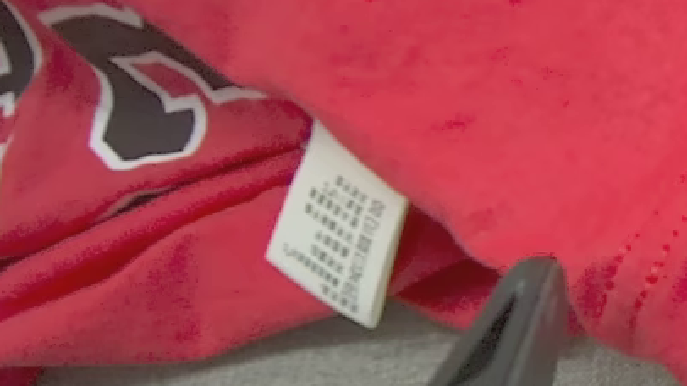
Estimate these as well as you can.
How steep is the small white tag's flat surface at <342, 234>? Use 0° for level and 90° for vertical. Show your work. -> Normal (right, down, forward): x=-0.69, y=-0.10, z=-0.72
Up: x=-0.52, y=-0.57, z=-0.63
Result: 30 deg
